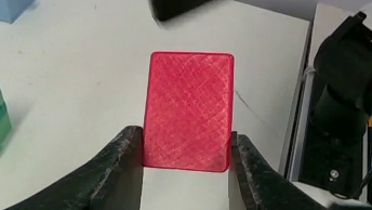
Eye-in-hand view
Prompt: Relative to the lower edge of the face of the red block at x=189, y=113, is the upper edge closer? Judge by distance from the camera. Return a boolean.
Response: false

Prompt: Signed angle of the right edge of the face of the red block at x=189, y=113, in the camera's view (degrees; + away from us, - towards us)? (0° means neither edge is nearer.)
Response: -7

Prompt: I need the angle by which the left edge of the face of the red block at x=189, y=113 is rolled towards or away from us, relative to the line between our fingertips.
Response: away by 5 deg

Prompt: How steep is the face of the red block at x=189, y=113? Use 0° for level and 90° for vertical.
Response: 32 deg

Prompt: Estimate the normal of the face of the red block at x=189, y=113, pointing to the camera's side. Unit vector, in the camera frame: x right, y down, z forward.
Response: (-0.13, -0.25, -0.96)

